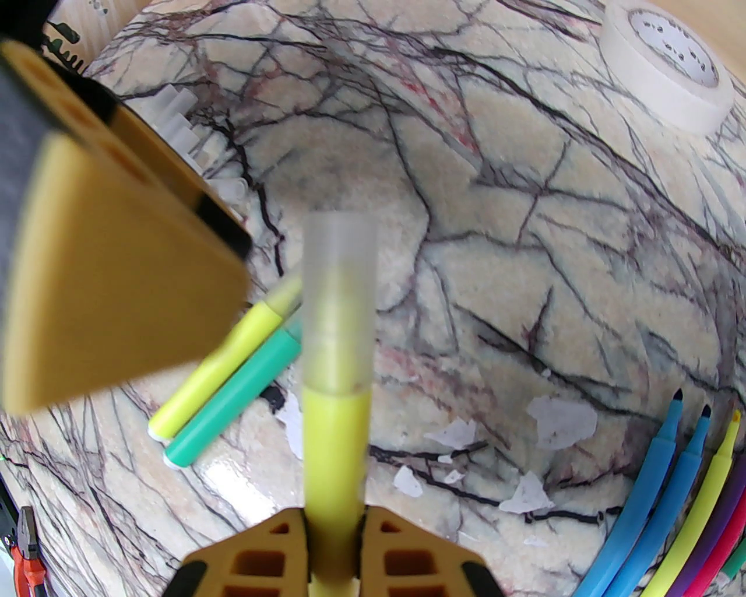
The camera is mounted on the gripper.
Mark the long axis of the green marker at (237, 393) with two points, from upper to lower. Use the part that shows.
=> (308, 319) and (168, 466)
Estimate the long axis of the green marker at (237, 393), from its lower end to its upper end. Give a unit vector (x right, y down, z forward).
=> (0.69, -0.72, 0.06)
